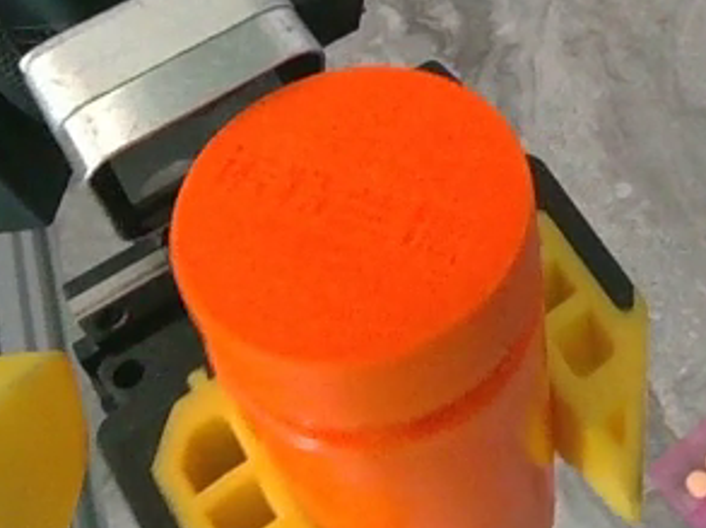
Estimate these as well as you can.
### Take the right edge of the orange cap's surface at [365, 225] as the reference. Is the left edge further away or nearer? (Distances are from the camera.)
Further away.

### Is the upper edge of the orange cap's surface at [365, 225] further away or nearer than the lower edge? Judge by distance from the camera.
Further away.

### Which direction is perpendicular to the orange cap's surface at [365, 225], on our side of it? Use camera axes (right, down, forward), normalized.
[-0.15, -0.47, -0.87]

